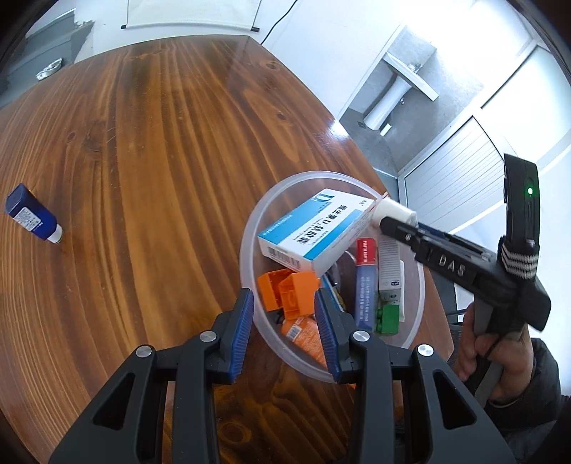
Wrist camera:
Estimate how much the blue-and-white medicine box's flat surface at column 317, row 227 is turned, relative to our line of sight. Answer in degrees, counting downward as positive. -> -53
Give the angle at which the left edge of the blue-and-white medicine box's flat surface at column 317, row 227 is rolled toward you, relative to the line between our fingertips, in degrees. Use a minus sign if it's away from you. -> -11
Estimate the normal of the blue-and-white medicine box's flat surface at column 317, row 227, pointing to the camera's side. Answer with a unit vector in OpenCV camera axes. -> x=-0.16, y=-0.79, z=-0.60
